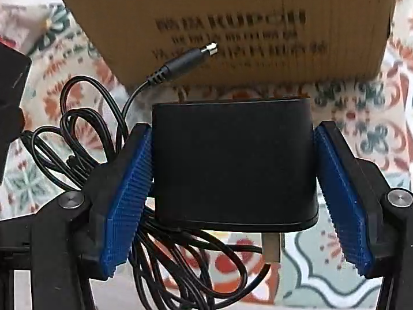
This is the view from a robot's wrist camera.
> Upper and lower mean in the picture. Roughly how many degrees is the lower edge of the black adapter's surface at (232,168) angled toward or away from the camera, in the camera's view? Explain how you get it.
Normal (right, down, forward): x=-0.22, y=0.00, z=-0.97
Result: Away from the camera by 2 degrees
